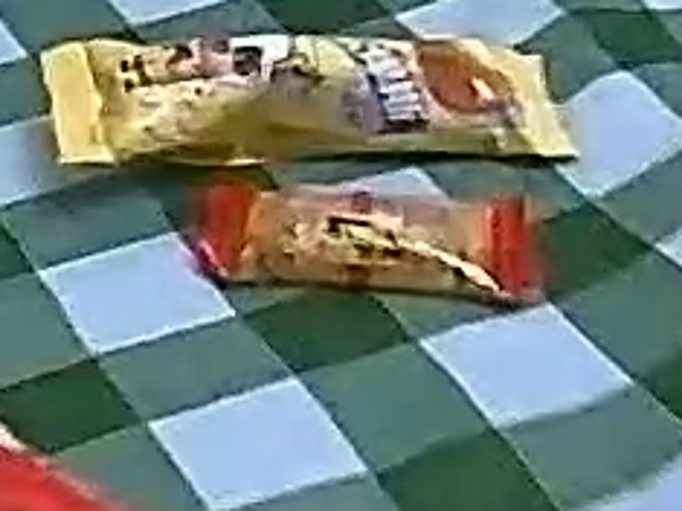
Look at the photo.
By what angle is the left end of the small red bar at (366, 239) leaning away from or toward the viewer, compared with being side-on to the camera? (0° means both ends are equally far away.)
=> 3° away.
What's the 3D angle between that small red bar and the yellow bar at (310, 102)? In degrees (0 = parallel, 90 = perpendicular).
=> 18°.
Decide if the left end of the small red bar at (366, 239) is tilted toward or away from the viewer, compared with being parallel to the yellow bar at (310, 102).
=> Away.
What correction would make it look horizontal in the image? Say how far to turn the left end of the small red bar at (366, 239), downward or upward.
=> Turn it 4° down.
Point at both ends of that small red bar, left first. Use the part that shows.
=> (181, 229) and (551, 251)
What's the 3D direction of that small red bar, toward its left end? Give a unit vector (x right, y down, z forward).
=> [-1.00, -0.05, 0.06]
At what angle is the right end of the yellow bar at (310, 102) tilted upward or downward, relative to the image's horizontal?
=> 1° up.
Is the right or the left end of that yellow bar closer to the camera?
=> Left.
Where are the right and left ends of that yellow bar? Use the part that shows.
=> (575, 98) and (43, 110)
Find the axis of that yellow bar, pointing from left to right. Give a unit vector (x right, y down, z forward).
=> [0.97, -0.04, 0.23]
